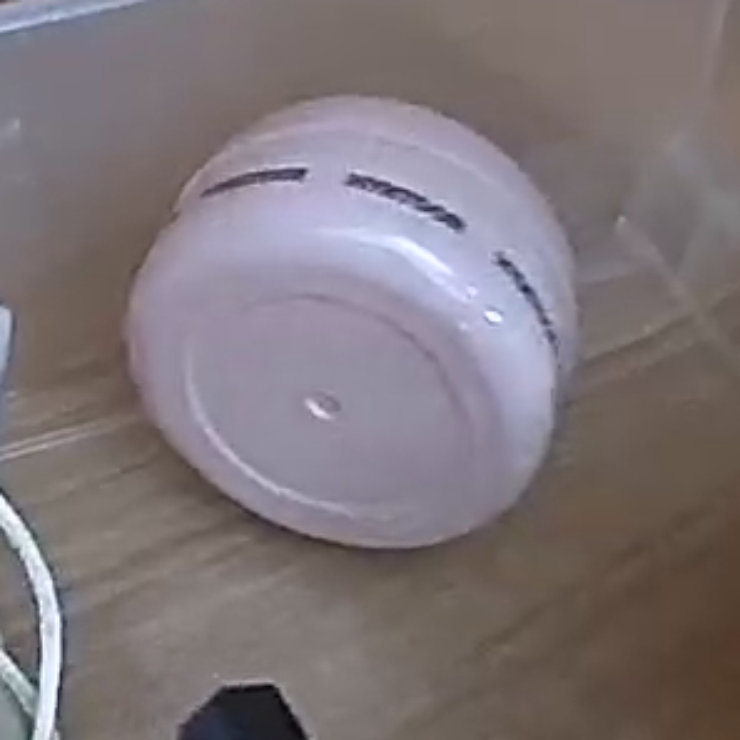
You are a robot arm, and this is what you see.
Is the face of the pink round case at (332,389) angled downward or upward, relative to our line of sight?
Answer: Down
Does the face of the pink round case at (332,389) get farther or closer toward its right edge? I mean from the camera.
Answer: Closer
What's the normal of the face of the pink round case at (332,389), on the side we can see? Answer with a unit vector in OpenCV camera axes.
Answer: x=-0.29, y=0.64, z=-0.71
